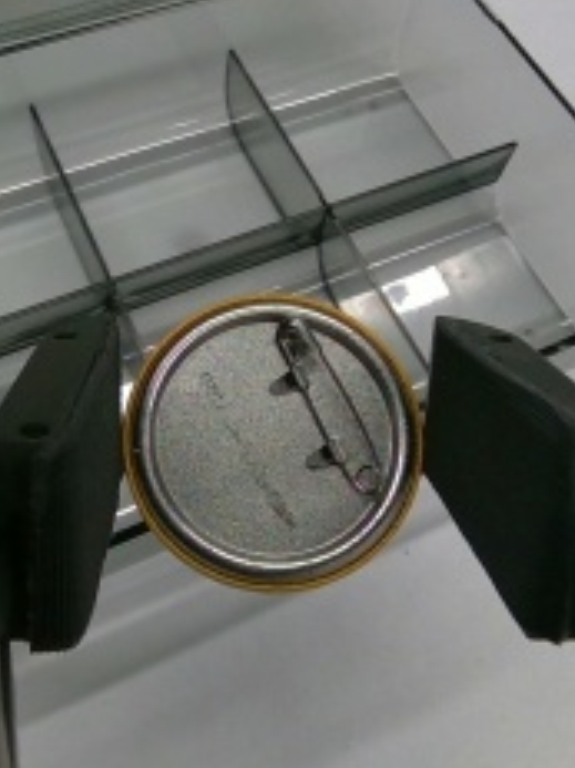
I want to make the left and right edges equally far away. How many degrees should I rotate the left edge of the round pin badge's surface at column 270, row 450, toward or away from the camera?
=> Turn it away from the camera by 4°.
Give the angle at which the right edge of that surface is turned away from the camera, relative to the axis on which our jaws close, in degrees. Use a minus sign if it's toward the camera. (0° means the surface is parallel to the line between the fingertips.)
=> 0
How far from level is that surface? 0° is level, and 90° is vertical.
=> 13°.
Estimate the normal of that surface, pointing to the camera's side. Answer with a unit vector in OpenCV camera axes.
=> (0.08, -0.18, -0.98)
